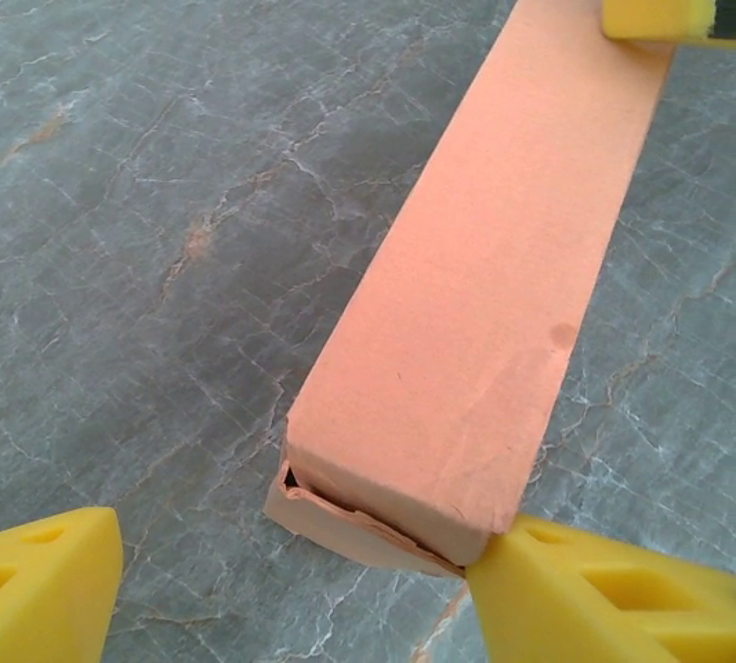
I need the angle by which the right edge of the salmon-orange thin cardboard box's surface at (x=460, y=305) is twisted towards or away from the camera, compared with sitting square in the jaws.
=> 0°.
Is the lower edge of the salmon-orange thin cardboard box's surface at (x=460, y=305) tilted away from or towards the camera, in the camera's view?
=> Towards the camera.
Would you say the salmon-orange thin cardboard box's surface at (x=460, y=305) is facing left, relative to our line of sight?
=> No.
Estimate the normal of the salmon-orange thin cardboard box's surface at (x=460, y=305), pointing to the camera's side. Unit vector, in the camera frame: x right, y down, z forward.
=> [0.10, -0.46, -0.88]
